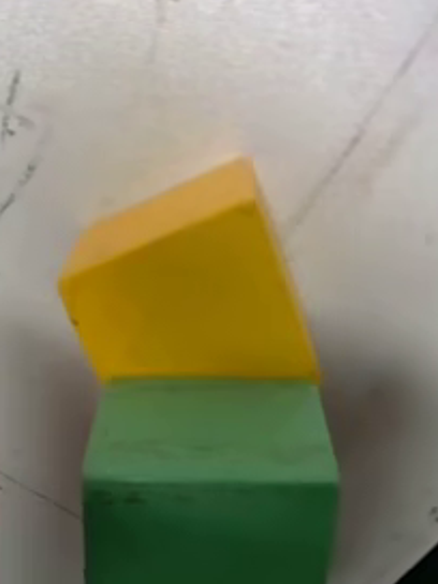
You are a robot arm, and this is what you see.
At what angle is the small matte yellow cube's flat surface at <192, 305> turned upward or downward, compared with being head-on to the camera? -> Downward by 20 deg.
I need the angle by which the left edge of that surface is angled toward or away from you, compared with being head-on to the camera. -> Away from me by 3 deg.
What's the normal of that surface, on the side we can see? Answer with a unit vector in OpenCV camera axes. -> (-0.02, 0.32, -0.95)
